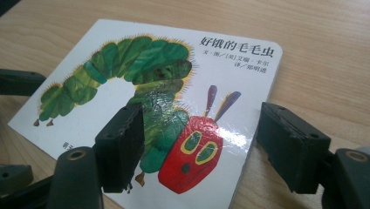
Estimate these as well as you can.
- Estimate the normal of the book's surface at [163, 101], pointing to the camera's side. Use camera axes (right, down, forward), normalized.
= (-0.24, -0.46, -0.86)
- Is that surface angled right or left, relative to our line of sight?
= Left.
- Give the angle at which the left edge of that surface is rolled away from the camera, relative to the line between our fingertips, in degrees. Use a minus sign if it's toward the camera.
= 15
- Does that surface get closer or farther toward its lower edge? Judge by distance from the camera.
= Closer.
